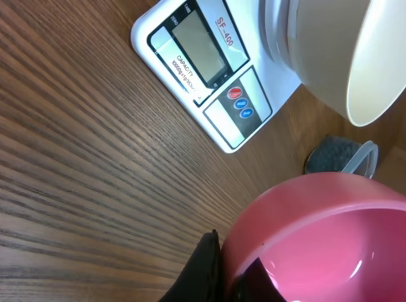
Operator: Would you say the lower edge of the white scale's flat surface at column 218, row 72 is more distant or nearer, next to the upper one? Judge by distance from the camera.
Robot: More distant.
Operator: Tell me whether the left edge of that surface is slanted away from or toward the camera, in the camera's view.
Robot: Toward the camera.
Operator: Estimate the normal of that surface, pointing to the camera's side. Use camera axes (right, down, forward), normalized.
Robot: x=0.53, y=0.56, z=-0.64
